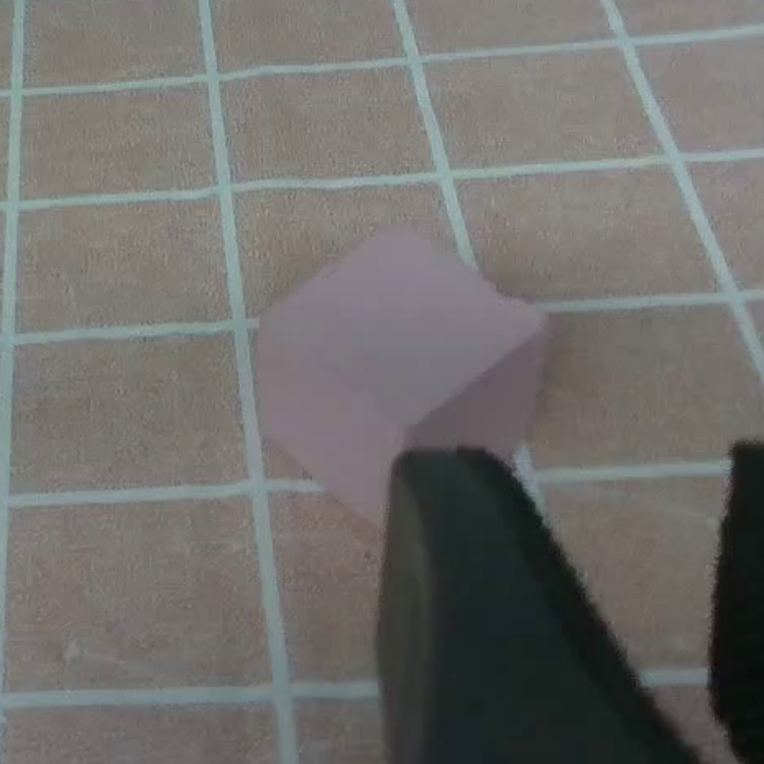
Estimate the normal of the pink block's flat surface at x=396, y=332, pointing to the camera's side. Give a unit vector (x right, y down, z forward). [0.04, -0.62, -0.78]
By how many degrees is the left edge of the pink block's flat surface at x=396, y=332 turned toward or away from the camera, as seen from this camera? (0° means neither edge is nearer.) 3° toward
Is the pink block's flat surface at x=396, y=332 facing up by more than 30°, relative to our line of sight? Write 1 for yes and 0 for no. 1
